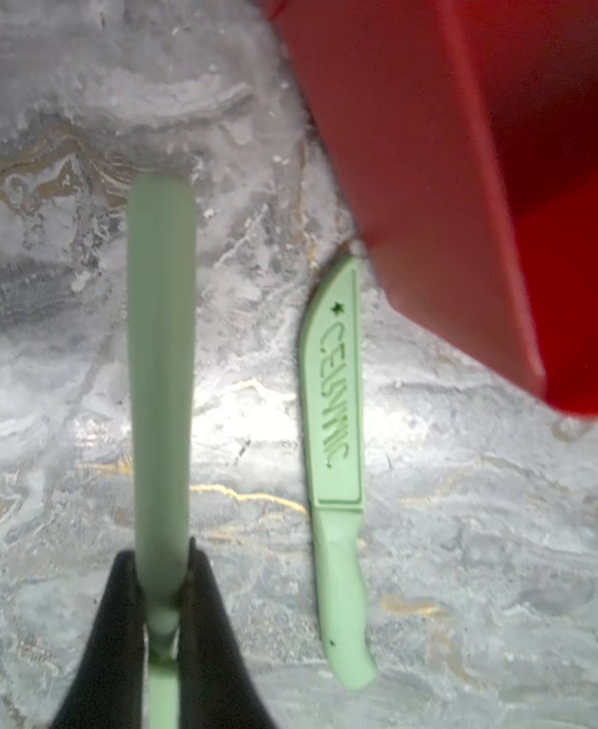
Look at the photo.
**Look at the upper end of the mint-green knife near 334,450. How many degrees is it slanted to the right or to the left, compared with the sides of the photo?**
Left by 2°.

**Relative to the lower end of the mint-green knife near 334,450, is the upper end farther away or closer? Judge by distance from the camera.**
Closer.

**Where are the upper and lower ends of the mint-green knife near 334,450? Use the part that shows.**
329,257 and 341,685

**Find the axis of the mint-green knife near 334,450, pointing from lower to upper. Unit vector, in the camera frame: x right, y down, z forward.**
x=-0.04, y=-0.93, z=-0.37

